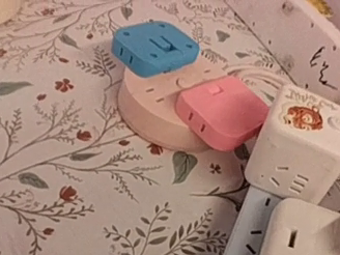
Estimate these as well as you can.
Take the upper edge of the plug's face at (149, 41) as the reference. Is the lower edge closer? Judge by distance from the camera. yes
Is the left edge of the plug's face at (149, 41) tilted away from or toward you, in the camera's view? toward
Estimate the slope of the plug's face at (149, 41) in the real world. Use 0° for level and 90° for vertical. 1°
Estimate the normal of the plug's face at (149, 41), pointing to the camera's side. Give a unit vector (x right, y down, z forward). [0.26, -0.68, -0.69]
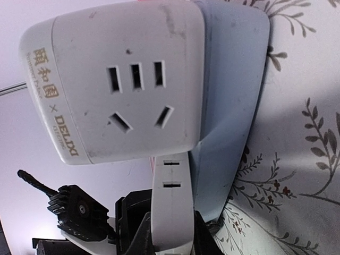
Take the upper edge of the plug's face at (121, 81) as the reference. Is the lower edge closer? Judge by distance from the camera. no
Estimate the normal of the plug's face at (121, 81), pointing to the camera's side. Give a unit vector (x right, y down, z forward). [0.17, 0.54, -0.82]
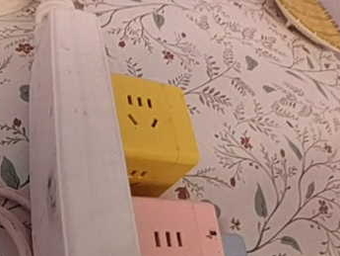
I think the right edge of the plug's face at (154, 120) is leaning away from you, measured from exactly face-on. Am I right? yes
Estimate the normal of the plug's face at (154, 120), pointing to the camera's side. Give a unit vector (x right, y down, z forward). [0.49, -0.55, -0.68]
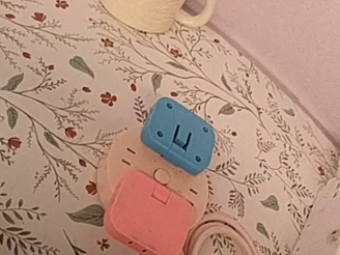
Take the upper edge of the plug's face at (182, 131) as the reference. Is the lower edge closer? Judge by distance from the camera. yes
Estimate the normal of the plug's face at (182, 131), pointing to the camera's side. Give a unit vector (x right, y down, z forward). [0.49, -0.49, -0.72]
